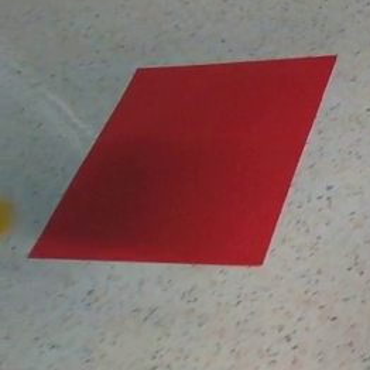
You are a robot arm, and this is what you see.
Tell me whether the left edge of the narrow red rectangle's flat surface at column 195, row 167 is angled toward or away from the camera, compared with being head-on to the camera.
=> Away from the camera.
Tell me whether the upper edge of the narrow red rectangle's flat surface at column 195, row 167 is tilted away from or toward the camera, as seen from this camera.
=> Away from the camera.
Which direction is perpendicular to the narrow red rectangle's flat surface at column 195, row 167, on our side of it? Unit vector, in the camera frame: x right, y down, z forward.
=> (-0.53, -0.59, -0.61)
